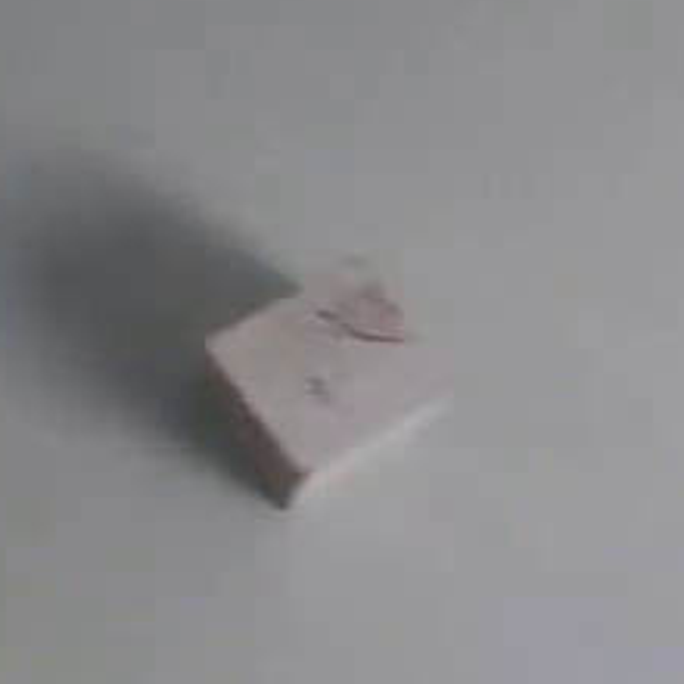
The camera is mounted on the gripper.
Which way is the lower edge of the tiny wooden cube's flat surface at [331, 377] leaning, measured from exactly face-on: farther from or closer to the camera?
Closer to the camera.
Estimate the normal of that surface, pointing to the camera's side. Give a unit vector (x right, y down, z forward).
[0.12, -0.30, -0.95]
